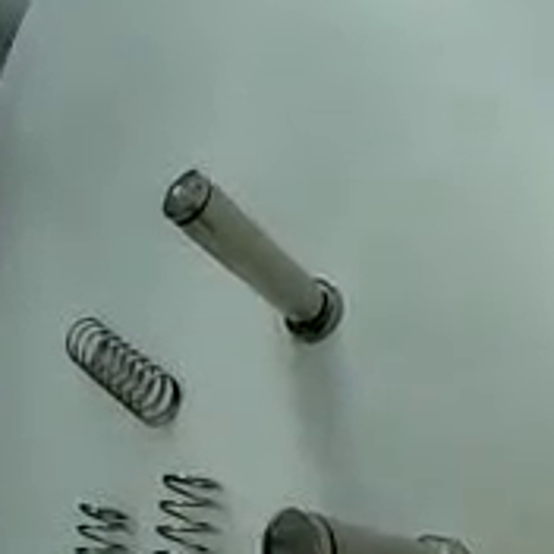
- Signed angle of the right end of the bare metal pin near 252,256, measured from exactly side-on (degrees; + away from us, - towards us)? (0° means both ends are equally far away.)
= 45
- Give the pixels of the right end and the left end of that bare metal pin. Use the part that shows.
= 335,327 and 172,183
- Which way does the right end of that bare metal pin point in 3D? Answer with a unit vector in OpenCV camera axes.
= [0.53, 0.44, 0.72]
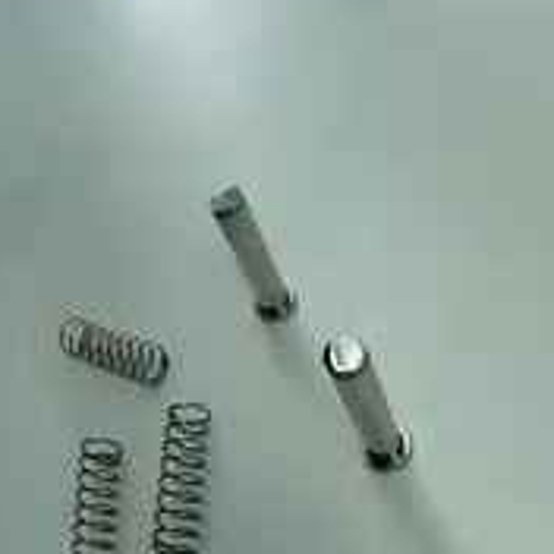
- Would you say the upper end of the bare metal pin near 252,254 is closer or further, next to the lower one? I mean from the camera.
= closer
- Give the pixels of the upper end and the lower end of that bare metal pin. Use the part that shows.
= 222,190 and 284,318
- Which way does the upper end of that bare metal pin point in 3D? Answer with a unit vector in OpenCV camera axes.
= [-0.30, -0.62, -0.73]
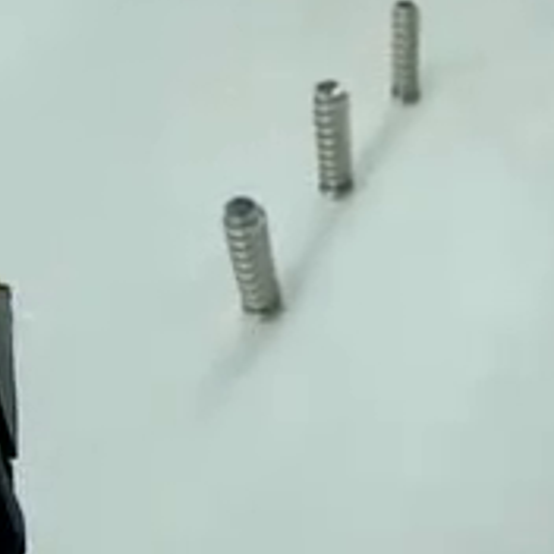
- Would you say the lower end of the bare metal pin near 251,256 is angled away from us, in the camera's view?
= yes
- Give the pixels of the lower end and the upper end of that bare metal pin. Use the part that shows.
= 265,316 and 239,196
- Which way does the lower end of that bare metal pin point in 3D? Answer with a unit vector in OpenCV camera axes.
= [0.11, 0.63, 0.77]
